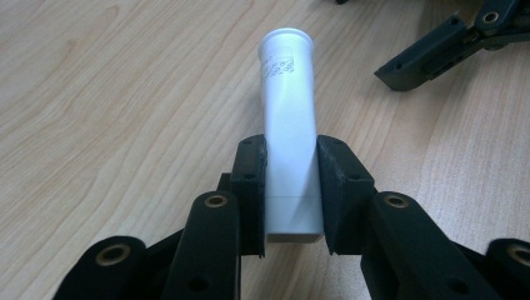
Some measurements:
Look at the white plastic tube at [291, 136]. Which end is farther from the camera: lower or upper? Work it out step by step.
Ends: upper [285, 28]; lower [295, 242]
Axis, lower to upper (right, down, forward): x=-0.01, y=-0.95, z=0.32
Result: upper
